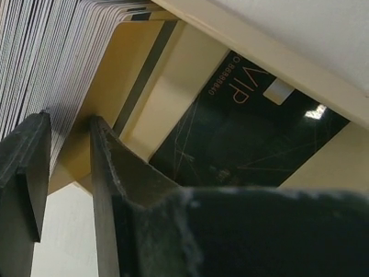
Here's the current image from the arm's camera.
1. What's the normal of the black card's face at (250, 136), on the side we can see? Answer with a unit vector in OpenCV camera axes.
[-0.35, 0.40, -0.85]
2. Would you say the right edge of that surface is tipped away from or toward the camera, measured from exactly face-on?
toward
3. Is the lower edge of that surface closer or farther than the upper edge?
farther
